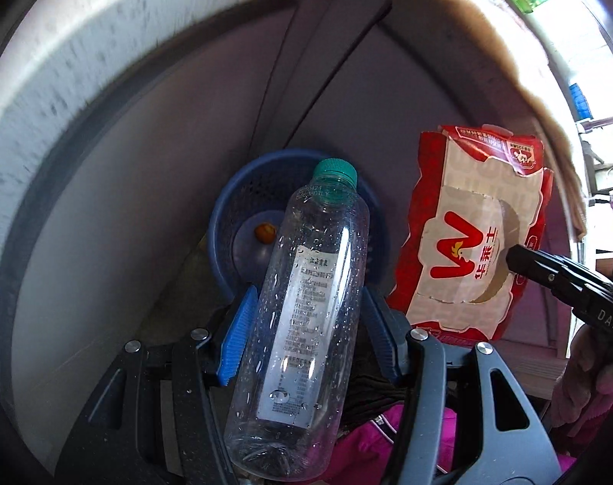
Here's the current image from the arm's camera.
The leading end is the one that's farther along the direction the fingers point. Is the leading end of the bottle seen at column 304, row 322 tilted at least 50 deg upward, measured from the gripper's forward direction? No.
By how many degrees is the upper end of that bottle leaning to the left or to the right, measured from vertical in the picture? To the right by 13 deg.
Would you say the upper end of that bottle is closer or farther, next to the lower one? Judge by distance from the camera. Farther.
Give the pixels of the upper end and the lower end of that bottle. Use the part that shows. column 339, row 159 and column 265, row 478
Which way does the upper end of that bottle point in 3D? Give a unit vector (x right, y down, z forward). [0.21, -0.84, 0.50]
